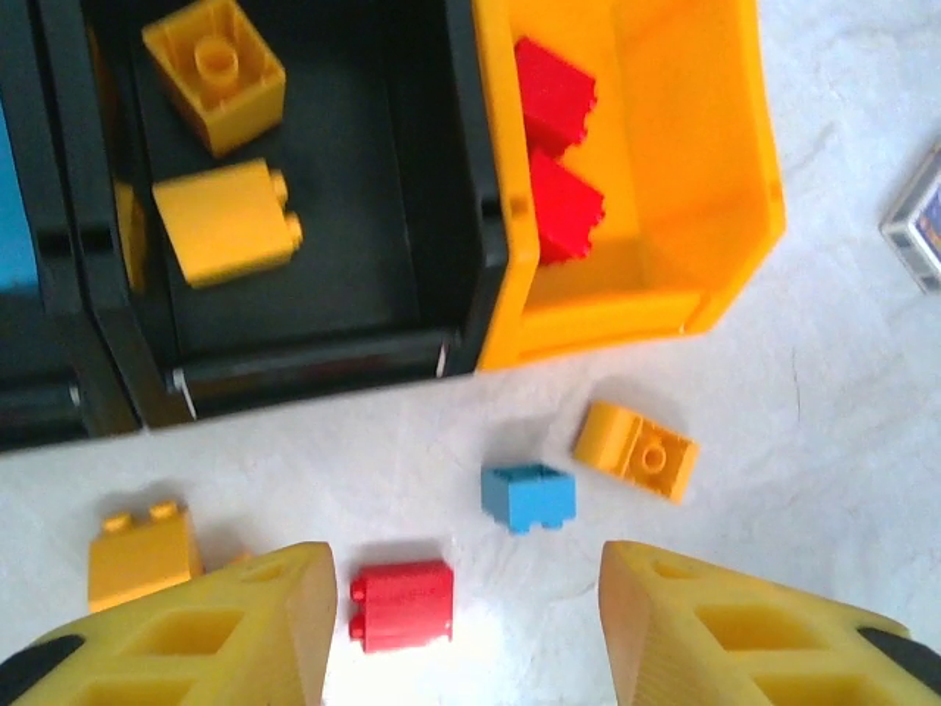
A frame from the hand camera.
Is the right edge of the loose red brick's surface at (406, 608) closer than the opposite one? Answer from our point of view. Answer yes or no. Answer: no
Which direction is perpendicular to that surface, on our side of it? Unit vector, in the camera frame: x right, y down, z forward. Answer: (0.34, 0.01, -0.94)
